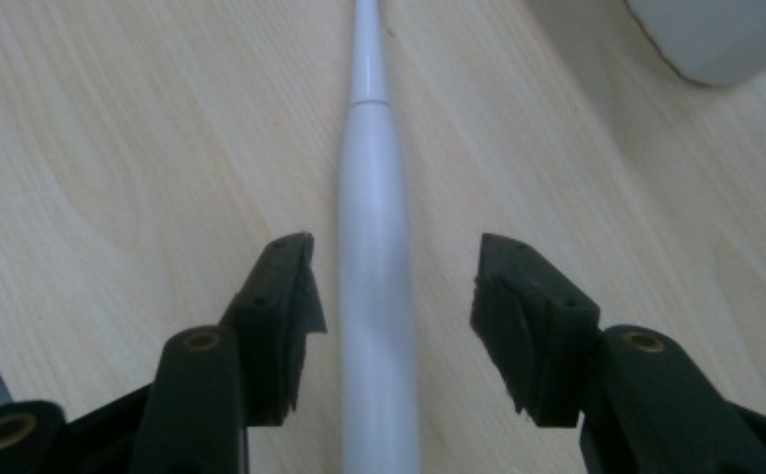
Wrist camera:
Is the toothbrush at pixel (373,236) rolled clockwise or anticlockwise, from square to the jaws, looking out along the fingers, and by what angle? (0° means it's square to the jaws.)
2° anticlockwise

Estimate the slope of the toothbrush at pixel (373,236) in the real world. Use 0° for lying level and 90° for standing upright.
5°

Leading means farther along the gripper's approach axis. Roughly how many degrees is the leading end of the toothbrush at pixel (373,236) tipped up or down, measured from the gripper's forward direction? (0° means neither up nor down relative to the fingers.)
61° up

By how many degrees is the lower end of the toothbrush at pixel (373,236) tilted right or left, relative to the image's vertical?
2° right

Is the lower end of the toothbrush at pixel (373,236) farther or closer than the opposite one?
closer

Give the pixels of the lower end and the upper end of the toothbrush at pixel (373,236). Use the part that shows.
(380,473) and (366,0)

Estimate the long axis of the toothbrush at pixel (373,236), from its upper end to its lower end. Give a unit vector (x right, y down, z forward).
(0.03, 0.98, -0.19)

